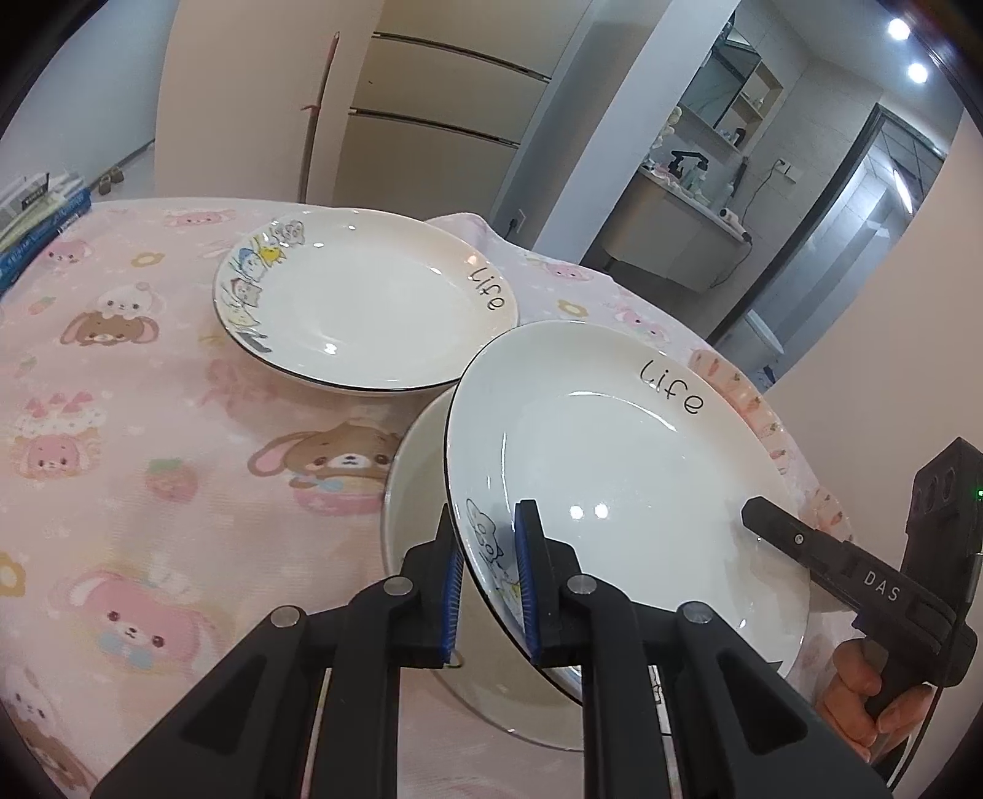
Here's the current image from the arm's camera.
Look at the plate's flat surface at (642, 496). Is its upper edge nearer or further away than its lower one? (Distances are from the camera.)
further away
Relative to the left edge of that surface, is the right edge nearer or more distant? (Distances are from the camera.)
more distant
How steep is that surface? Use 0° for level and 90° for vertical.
5 deg
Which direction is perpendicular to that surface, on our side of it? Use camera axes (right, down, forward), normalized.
x=0.32, y=-0.56, z=-0.76
